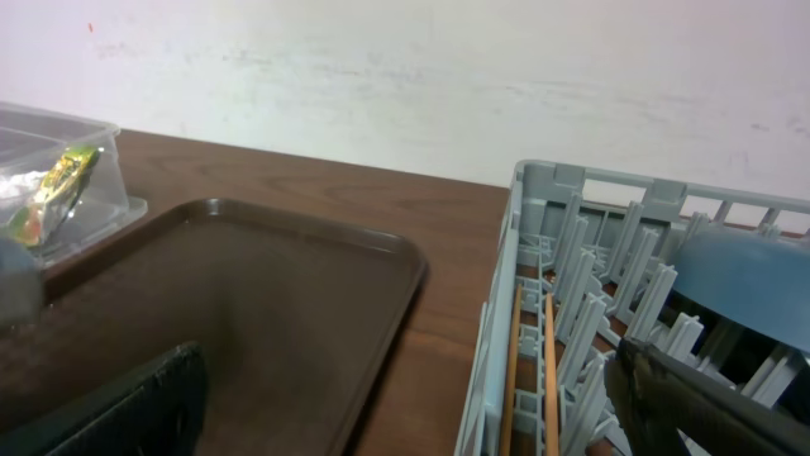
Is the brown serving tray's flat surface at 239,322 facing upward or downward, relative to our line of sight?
Up
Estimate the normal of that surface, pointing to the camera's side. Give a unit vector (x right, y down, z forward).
(0.07, -0.86, -0.50)
